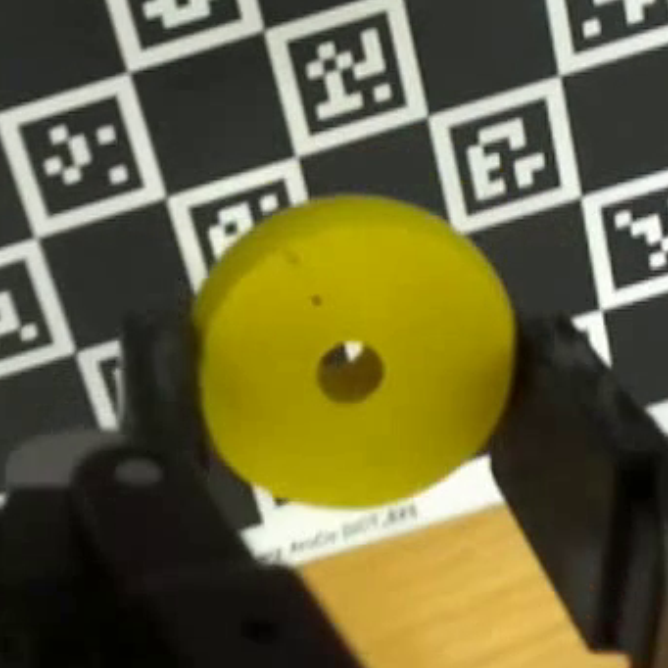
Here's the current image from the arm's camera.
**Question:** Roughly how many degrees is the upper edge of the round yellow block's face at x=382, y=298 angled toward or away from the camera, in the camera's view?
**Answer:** 18 deg toward

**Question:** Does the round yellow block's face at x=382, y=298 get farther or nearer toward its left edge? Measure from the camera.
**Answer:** nearer

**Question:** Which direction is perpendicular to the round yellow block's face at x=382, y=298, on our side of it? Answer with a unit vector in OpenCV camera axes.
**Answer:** (0.20, 0.33, -0.92)

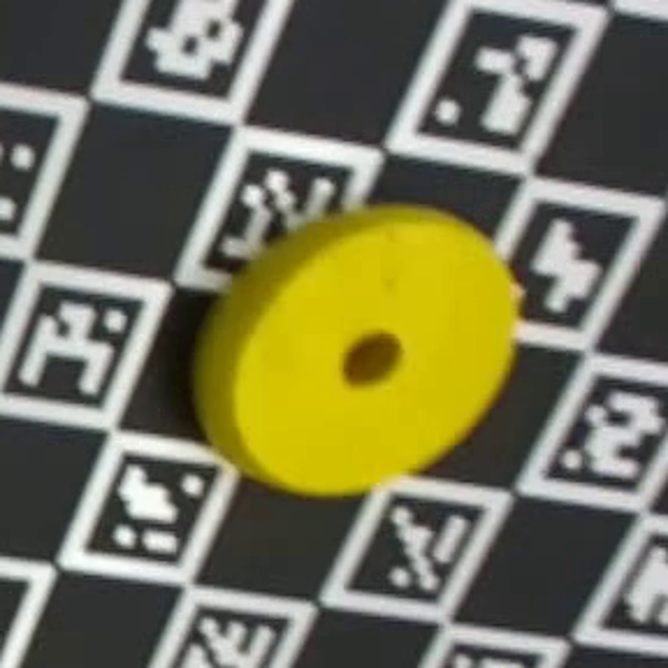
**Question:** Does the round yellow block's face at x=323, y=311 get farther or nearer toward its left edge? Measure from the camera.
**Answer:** nearer

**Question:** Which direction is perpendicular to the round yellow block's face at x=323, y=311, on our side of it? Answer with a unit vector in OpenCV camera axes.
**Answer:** (0.53, 0.26, -0.81)

